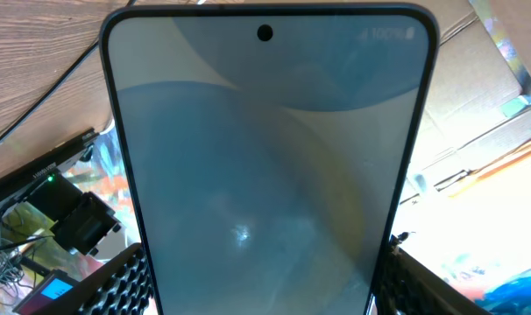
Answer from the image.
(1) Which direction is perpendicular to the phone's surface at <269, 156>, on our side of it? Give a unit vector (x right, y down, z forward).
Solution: x=0.01, y=0.40, z=-0.92
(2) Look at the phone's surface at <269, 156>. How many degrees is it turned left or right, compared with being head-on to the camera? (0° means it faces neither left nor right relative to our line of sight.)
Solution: Right by 2 degrees.
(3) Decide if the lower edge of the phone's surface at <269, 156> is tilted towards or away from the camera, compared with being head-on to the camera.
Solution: Away.
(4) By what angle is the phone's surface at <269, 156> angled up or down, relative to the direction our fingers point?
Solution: Up by 2 degrees.
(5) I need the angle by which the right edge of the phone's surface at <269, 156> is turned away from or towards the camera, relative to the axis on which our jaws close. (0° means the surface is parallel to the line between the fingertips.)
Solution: Towards by 2 degrees.
